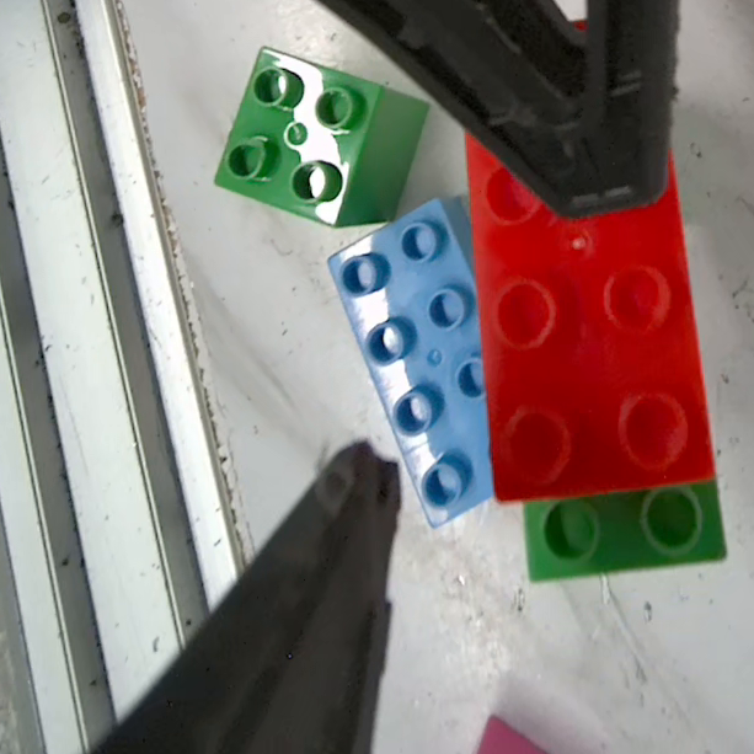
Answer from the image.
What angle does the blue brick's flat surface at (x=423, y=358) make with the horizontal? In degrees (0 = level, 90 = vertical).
2 deg.
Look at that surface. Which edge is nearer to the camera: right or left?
Right.
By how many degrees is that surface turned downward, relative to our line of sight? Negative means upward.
7
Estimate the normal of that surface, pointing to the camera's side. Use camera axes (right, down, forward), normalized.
[-0.30, 0.14, -0.94]
